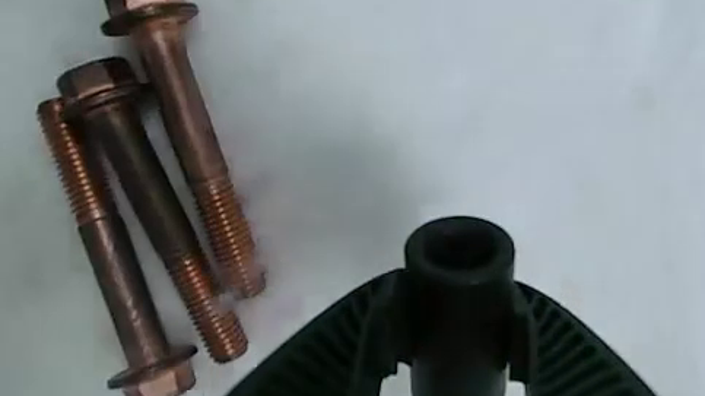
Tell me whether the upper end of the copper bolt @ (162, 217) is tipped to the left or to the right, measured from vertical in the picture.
Left.

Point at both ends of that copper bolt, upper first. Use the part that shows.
(85, 64) and (234, 358)

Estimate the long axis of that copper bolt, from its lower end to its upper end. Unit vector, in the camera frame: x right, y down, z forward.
x=-0.40, y=-0.91, z=-0.10

